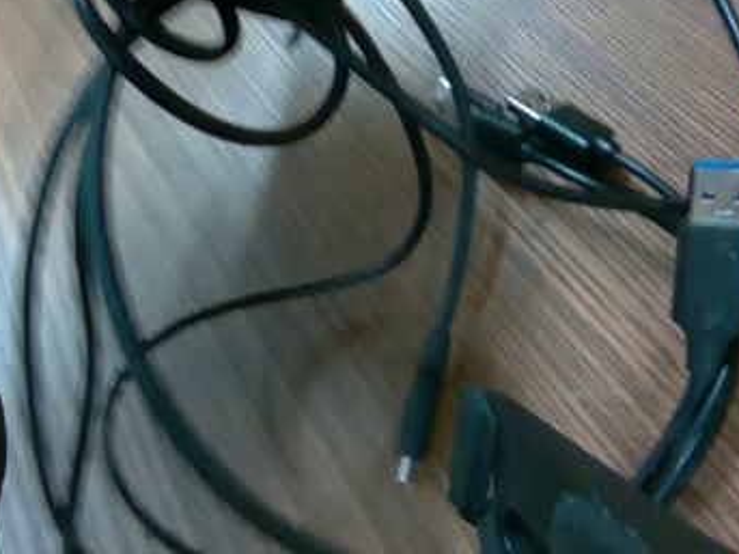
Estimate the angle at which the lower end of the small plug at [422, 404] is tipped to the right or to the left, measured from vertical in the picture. 15 deg left
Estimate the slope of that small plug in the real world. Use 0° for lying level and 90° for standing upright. 3 deg
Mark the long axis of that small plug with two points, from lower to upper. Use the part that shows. [401, 482] and [443, 330]
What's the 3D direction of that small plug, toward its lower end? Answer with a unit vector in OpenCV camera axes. [-0.29, 0.94, -0.17]
